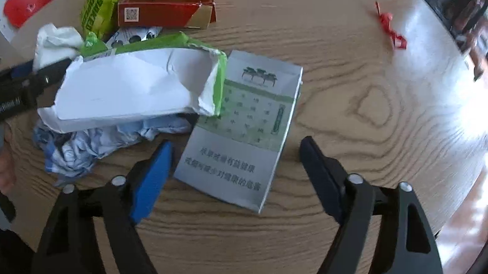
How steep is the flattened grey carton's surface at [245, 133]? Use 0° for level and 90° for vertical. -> 7 degrees
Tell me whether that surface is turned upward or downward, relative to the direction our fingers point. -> up
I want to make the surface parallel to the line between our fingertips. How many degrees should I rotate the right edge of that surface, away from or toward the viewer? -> turn it 8 degrees away from the viewer
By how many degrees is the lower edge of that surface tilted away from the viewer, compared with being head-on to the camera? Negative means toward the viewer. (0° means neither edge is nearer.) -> -12
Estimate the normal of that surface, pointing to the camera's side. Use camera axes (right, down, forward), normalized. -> x=-0.11, y=-0.20, z=-0.97
